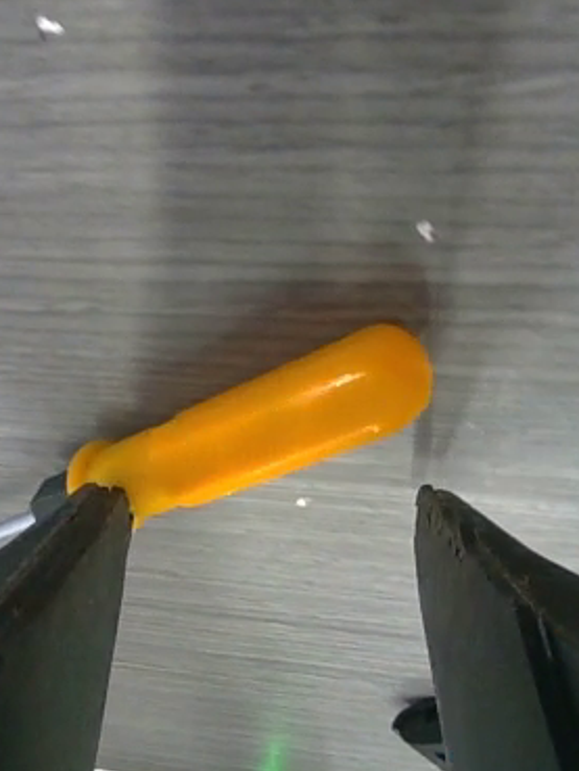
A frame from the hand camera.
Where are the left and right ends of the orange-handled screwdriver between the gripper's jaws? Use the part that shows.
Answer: x=73, y=504 and x=431, y=367
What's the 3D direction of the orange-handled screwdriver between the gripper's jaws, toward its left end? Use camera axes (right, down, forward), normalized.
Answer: x=-0.80, y=0.33, z=0.49
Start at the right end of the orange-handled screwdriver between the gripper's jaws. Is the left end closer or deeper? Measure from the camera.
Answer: Deeper
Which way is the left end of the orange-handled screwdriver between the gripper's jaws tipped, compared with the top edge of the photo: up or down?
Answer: Down
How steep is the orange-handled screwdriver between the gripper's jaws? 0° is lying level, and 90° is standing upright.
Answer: 3°
